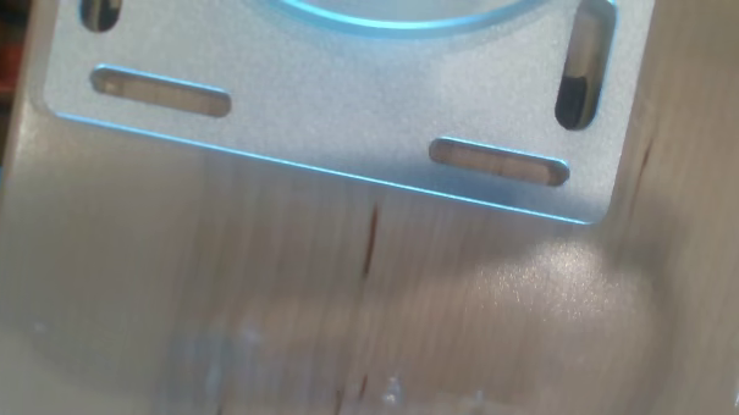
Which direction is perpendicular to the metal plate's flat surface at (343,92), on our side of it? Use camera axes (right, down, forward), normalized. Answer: [0.03, -0.01, -1.00]
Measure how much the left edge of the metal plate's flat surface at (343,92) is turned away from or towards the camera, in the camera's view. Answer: 0°
